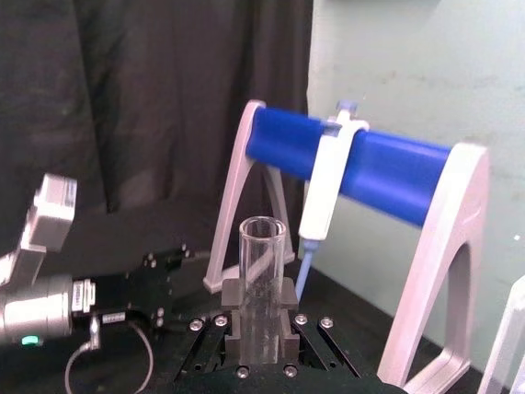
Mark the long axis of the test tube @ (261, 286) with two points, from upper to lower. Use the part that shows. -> (263, 216) and (259, 364)
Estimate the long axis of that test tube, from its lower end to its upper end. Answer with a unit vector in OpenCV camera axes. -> [0.02, -0.96, -0.29]
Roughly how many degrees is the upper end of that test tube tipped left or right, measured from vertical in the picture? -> Right by 1°.
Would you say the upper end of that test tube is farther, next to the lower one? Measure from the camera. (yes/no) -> No.
